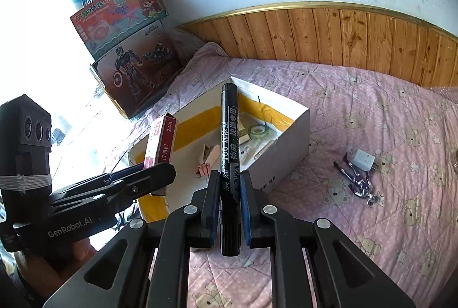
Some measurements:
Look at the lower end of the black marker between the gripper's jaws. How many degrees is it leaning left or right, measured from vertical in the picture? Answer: 0 degrees
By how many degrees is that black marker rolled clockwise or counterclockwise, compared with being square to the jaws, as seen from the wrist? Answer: 0 degrees
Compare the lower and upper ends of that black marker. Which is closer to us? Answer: lower
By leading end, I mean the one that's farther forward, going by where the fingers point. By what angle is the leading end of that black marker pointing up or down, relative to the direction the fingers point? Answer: 51 degrees up
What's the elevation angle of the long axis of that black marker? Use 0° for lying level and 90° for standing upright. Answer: 20 degrees
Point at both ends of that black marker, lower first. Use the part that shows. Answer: [229, 256] and [230, 83]
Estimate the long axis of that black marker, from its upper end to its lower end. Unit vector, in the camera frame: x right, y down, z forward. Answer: [0.00, 0.96, -0.29]
